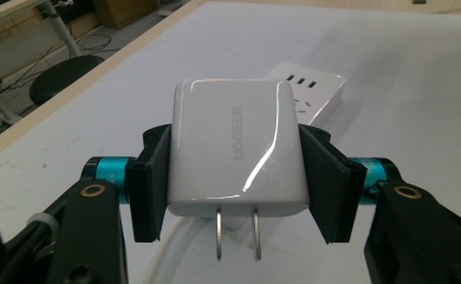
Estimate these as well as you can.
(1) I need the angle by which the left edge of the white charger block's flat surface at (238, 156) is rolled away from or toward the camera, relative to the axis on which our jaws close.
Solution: Away by 2°
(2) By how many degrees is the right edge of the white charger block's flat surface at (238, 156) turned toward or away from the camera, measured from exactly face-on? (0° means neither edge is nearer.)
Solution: Away by 4°
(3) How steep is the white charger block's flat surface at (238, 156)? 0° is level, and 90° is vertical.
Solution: 19°
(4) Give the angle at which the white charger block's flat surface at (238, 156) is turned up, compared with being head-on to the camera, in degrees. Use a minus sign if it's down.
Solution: 23
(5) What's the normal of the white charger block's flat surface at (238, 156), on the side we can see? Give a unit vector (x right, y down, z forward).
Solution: [0.04, -0.43, -0.90]
